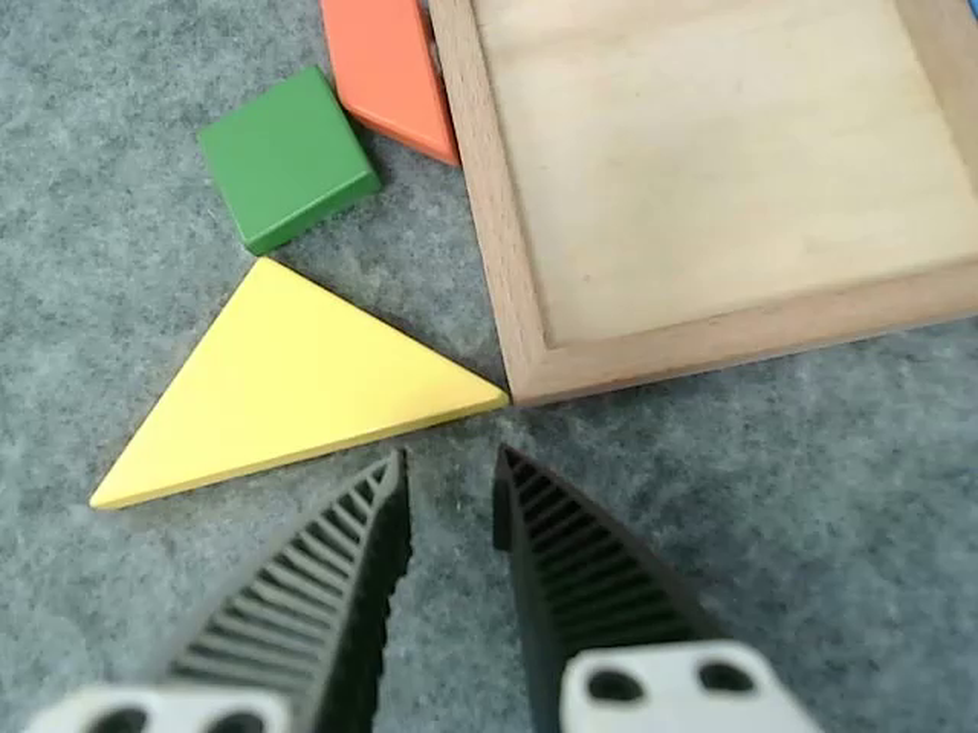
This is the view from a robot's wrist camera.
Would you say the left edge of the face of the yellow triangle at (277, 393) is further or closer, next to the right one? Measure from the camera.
further
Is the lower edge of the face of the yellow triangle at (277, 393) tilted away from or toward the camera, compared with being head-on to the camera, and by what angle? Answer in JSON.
{"direction": "toward", "degrees": 12}
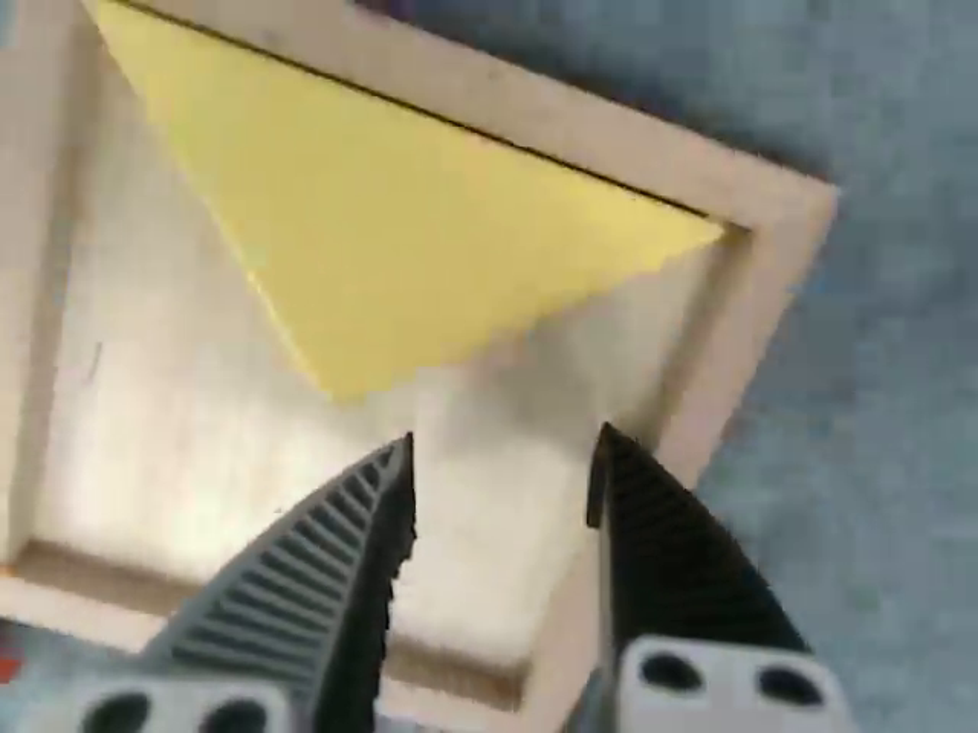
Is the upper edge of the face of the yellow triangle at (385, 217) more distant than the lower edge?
no
